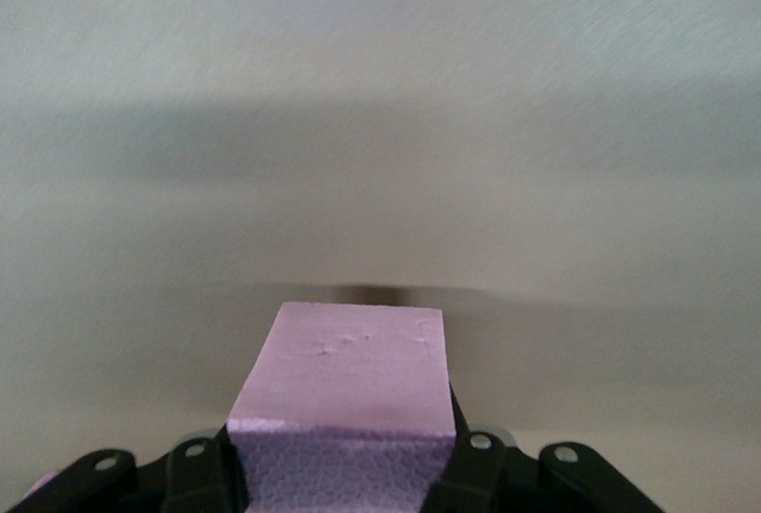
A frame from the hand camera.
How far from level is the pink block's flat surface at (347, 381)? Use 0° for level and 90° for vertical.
88°.
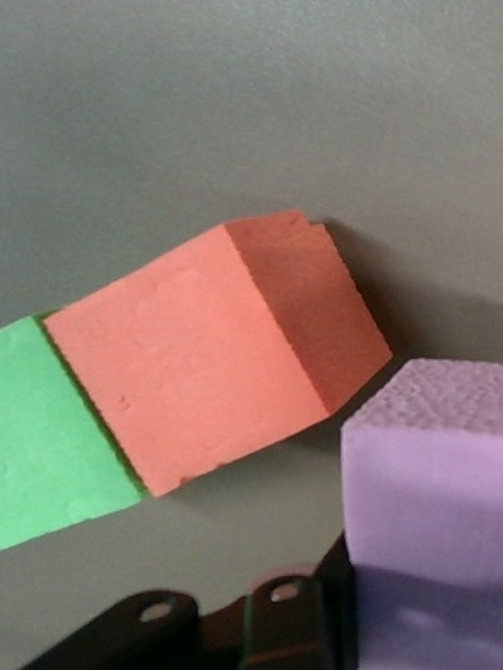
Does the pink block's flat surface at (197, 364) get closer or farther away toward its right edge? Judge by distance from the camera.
Closer.
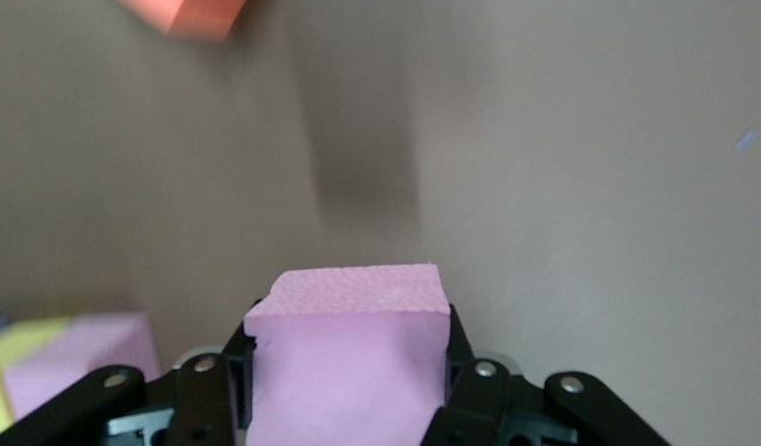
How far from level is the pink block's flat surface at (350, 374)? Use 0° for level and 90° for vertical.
14°.
